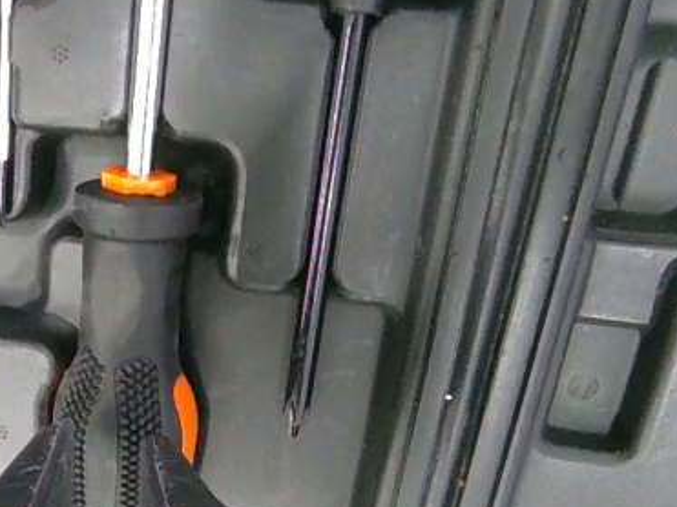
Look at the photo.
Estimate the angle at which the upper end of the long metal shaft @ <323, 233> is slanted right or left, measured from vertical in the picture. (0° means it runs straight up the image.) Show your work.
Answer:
Ends: upper <355, 13>; lower <292, 434>
Result: Right by 8 degrees.
